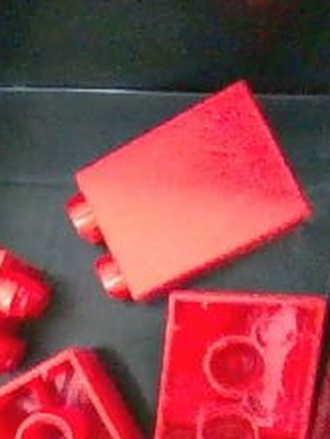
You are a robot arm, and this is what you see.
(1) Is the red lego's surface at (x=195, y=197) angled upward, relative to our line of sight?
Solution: Yes
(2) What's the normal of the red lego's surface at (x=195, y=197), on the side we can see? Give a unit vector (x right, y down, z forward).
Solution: x=-0.04, y=-0.14, z=-0.99
